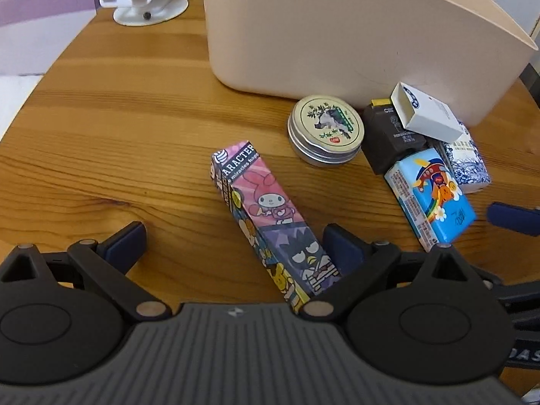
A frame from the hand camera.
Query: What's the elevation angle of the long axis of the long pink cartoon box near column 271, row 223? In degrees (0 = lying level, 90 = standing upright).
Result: 1°
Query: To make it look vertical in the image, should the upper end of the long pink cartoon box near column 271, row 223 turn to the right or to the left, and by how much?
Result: turn it to the right by 32°
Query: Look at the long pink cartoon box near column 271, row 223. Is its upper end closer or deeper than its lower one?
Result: deeper
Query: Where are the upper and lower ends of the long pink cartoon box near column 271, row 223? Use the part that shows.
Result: column 223, row 147 and column 318, row 298
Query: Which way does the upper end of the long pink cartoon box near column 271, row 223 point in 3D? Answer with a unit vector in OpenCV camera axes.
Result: [-0.51, -0.79, 0.33]
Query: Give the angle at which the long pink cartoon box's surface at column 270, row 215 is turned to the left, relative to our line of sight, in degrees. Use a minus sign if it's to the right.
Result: -7
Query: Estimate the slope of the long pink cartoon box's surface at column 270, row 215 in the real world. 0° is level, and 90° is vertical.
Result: 2°
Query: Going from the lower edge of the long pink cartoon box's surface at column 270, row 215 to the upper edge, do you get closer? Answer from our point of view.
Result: no
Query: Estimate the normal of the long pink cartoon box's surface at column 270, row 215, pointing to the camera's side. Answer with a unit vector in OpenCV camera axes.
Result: [0.12, -0.45, -0.88]
